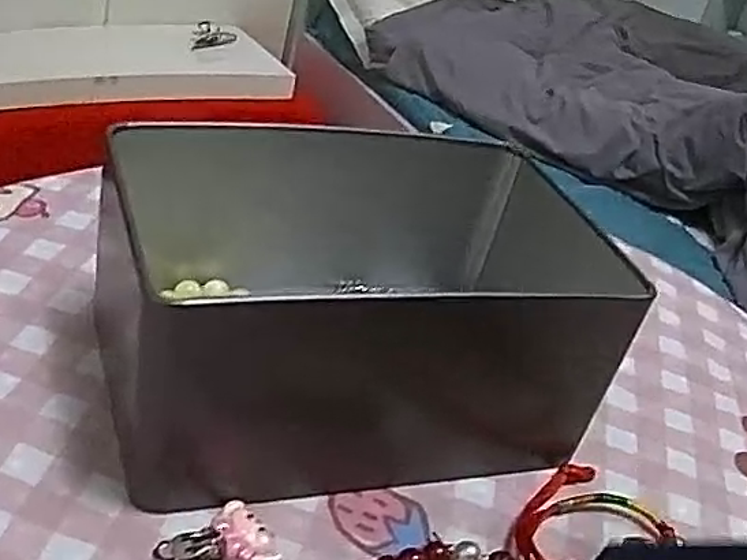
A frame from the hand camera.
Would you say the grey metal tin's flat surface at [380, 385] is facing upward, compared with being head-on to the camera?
nope

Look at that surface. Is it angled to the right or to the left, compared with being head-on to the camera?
right

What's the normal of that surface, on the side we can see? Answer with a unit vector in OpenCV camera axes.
[0.35, 0.57, -0.74]

